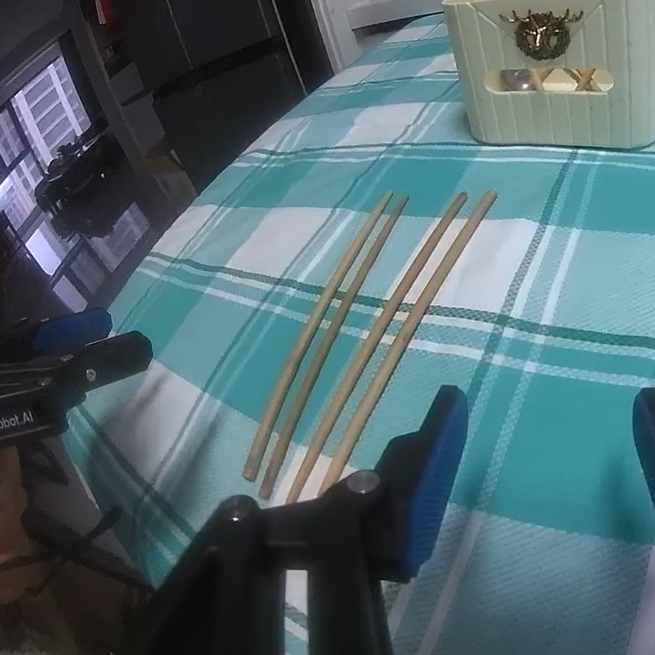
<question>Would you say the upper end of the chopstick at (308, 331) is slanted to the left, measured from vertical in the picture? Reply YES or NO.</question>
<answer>NO</answer>
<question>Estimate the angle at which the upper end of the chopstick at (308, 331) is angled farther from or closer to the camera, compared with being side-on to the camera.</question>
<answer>farther by 29 degrees</answer>
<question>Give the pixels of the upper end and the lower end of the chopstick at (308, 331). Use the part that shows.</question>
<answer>(389, 190) and (245, 478)</answer>
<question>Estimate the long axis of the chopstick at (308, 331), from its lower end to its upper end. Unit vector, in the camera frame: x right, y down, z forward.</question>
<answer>x=0.41, y=-0.79, z=0.45</answer>
